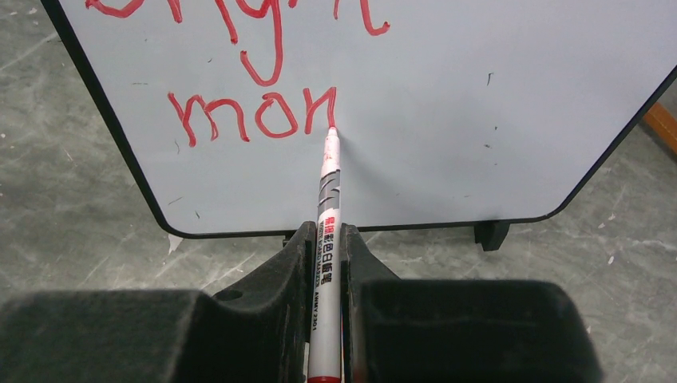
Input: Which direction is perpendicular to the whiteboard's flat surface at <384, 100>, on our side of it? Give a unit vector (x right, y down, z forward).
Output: x=0.08, y=0.72, z=-0.69
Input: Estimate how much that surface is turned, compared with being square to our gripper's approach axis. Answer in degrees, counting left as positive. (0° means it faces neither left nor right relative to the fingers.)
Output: -5
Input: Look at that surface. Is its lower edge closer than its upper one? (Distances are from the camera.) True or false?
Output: False
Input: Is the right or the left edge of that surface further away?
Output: The right edge
